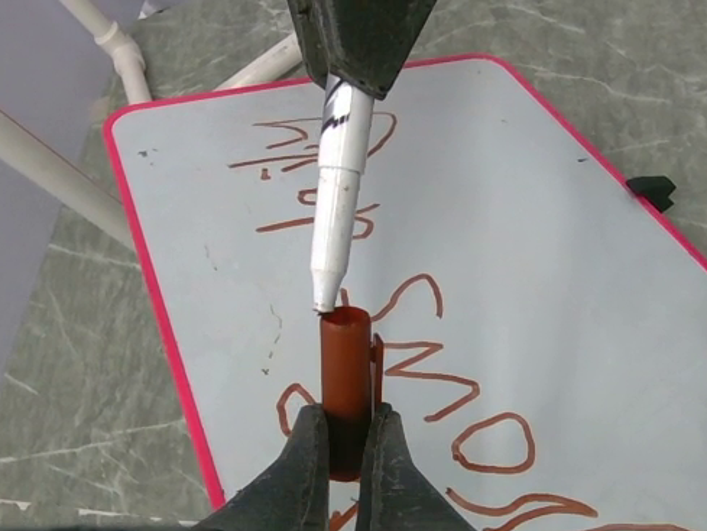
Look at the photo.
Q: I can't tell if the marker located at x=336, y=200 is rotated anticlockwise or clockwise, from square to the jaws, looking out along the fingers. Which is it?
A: Clockwise.
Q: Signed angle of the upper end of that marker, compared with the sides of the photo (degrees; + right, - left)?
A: 7
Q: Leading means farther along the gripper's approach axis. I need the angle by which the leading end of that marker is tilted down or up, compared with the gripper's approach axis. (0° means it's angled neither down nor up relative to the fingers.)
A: 52° up.
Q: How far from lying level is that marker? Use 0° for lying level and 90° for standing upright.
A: 29°.
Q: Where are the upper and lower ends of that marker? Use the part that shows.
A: x=352, y=77 and x=322, y=313
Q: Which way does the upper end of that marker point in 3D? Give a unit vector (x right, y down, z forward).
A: [0.13, -0.99, -0.10]
